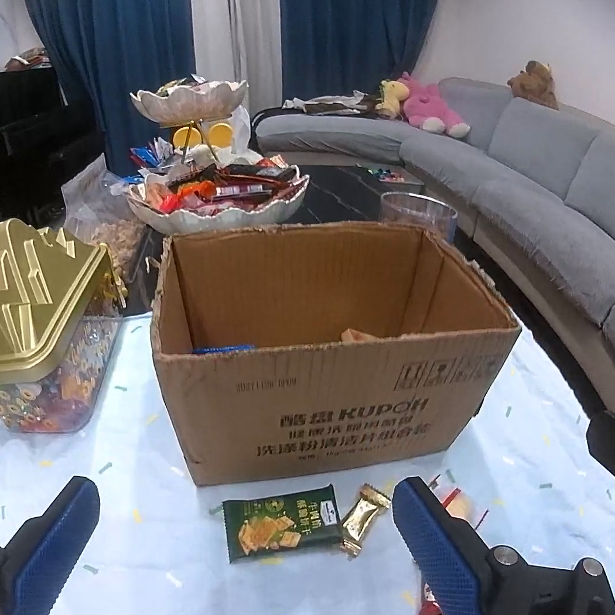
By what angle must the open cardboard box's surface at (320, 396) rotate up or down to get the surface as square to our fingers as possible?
turn it up by 33 deg
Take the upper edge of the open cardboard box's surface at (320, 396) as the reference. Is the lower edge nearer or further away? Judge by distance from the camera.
further away
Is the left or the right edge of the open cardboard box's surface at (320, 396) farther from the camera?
the right edge
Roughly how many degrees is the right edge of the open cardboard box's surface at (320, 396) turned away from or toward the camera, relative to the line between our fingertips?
away from the camera by 5 deg
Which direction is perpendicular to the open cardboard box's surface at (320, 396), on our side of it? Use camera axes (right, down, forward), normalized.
(0.21, 0.60, -0.77)
